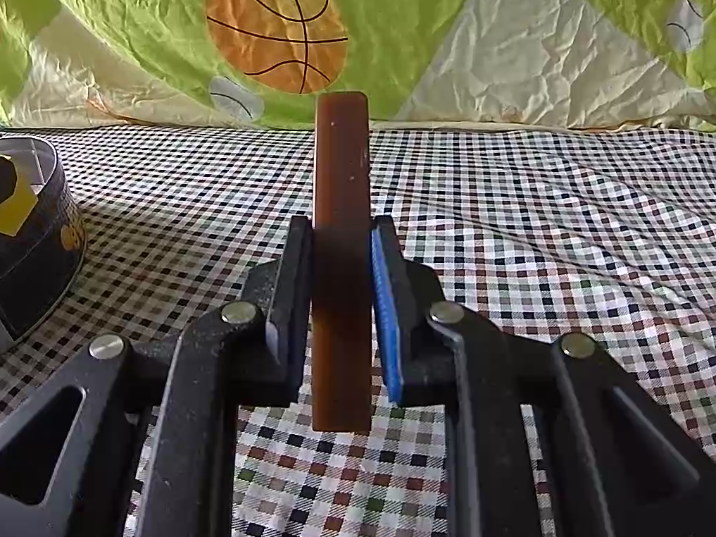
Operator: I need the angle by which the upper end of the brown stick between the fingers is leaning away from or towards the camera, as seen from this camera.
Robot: 7 degrees away
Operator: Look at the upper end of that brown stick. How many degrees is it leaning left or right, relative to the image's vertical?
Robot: 1 degree right
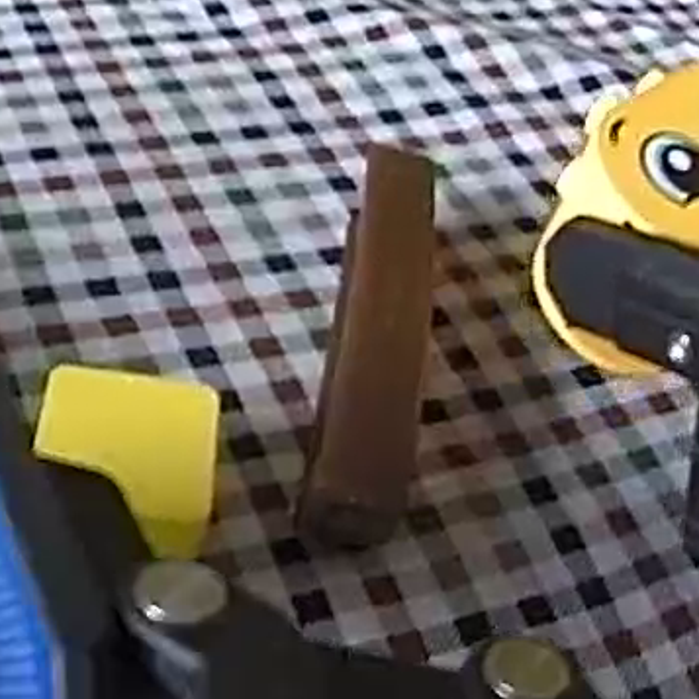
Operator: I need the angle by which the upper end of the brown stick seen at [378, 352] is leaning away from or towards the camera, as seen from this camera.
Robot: 47 degrees away
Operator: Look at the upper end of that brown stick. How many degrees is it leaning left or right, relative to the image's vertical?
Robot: 9 degrees right
